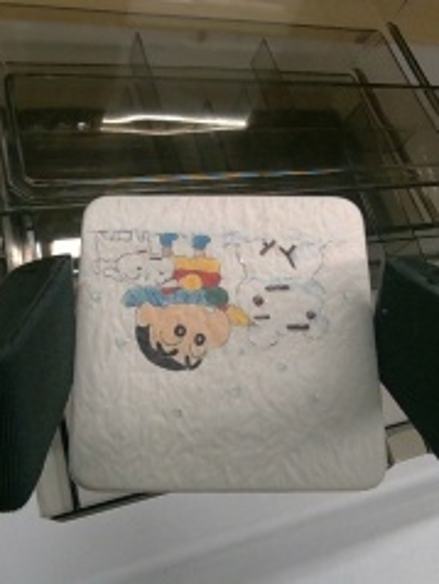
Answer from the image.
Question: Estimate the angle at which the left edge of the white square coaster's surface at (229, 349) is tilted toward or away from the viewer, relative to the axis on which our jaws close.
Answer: 2° toward

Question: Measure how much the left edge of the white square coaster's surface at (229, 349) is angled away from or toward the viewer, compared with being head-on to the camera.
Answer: 6° toward

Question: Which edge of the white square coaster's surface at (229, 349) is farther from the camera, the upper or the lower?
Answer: Upper

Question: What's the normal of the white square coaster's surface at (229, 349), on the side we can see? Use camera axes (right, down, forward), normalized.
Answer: x=0.09, y=-0.28, z=-0.96

